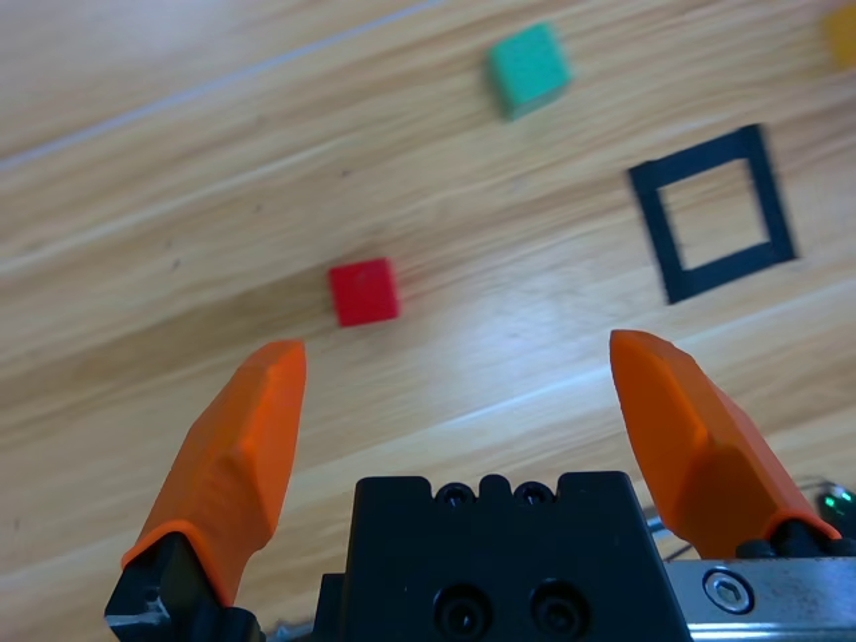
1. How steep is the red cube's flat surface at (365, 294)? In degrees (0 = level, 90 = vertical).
5 degrees
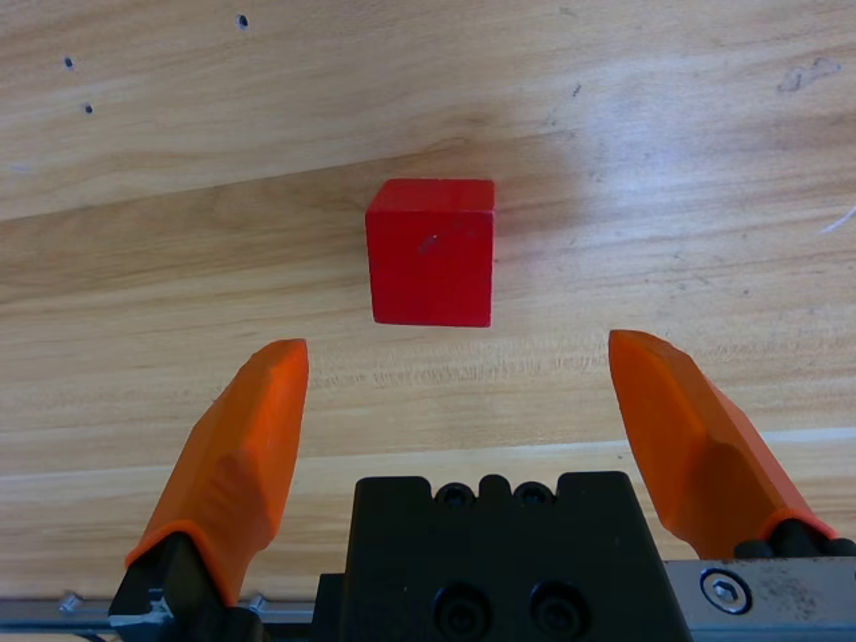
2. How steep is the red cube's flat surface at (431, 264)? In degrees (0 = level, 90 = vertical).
3 degrees
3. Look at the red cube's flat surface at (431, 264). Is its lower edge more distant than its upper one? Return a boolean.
true
